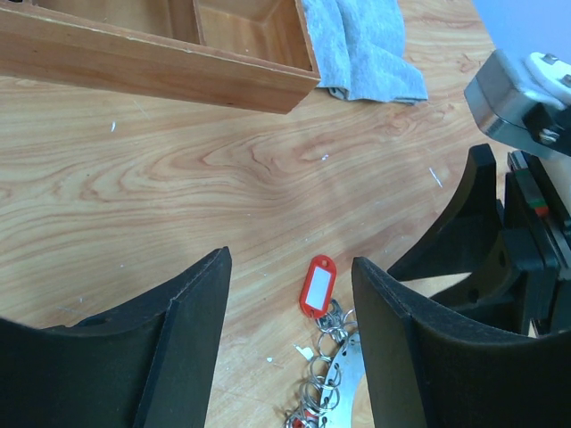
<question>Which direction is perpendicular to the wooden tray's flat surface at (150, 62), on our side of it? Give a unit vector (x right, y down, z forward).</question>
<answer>x=0.20, y=0.95, z=-0.22</answer>
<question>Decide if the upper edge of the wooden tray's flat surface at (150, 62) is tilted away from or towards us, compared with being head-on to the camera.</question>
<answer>Towards us</answer>
